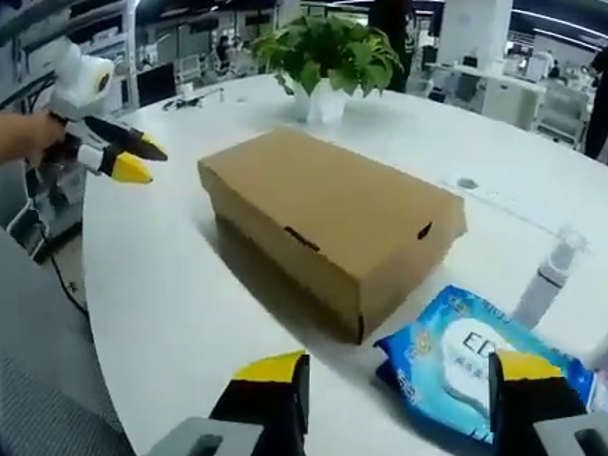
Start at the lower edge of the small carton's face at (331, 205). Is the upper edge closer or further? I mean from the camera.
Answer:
Further.
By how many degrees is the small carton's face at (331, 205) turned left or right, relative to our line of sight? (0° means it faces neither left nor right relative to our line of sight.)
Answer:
5° left.
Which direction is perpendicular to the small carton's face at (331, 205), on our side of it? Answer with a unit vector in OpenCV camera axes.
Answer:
[-0.11, -0.78, -0.62]
